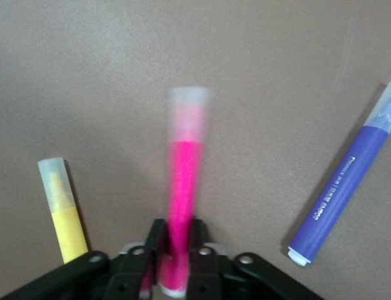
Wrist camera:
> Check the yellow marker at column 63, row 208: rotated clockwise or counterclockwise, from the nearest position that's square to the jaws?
Counterclockwise.
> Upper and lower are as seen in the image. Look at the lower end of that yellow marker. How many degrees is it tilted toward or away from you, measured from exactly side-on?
Toward me by 4°.
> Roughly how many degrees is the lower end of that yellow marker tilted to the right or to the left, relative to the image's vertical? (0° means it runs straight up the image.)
To the right by 15°.
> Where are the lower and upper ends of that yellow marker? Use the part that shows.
column 76, row 258 and column 50, row 158
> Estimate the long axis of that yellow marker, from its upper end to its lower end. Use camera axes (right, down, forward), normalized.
(0.32, 0.94, -0.13)
